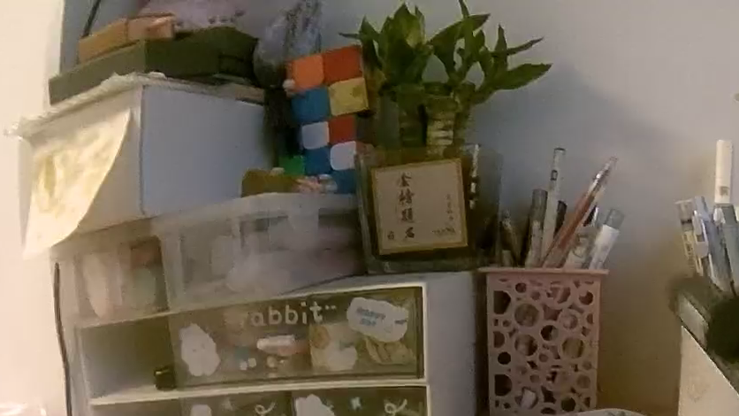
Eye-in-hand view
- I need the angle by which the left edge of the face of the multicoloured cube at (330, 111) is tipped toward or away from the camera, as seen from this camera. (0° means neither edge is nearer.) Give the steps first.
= Normal (right, down, forward): [-0.26, -0.06, -0.96]
Result: Away from the camera by 19°
